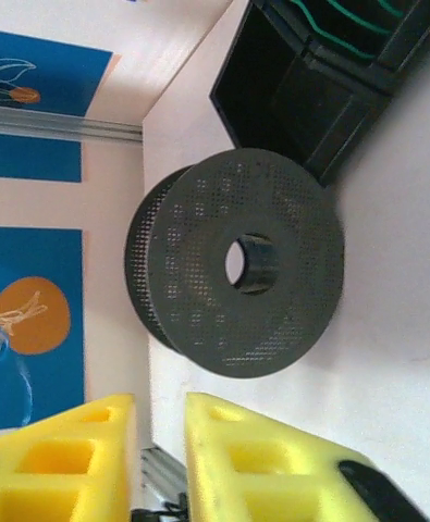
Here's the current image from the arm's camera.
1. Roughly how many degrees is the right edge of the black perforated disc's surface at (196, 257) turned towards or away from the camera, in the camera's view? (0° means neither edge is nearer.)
away by 26 degrees
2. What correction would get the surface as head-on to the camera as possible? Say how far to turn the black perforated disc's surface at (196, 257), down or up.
turn it up by 3 degrees
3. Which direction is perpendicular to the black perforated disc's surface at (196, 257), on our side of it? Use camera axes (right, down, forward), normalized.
x=0.48, y=0.05, z=-0.88
